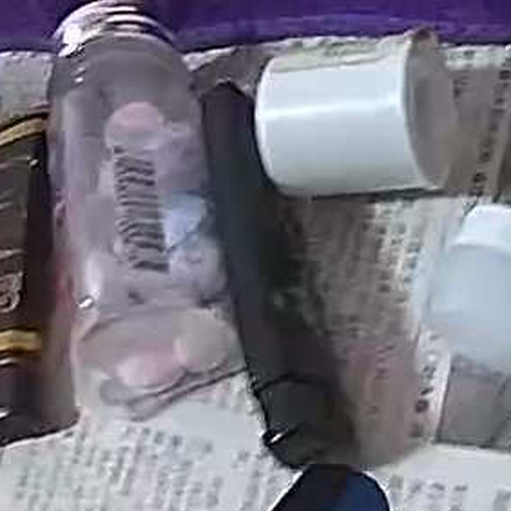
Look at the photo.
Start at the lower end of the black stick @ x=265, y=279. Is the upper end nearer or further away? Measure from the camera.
further away
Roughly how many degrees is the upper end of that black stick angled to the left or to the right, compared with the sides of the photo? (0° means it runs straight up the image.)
15 deg left
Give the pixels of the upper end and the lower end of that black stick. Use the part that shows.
x=219, y=82 and x=323, y=473
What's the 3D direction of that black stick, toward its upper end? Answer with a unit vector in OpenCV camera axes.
(-0.21, -0.80, 0.57)
